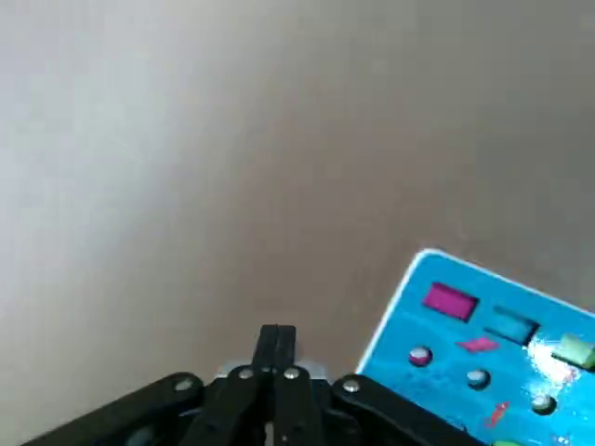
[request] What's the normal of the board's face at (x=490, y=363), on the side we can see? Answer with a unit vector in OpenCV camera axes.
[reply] (-0.06, 0.21, -0.98)
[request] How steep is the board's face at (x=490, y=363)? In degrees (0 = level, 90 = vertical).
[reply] 1°.
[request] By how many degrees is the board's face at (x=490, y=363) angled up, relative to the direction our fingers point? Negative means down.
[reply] -6
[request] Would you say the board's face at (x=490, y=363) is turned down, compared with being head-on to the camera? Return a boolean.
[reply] True
